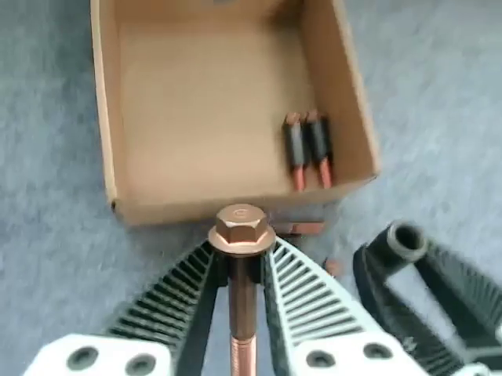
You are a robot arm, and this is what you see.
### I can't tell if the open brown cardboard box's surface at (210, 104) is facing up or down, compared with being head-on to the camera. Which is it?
up

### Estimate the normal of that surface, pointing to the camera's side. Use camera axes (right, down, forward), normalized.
[0.17, -0.24, -0.96]

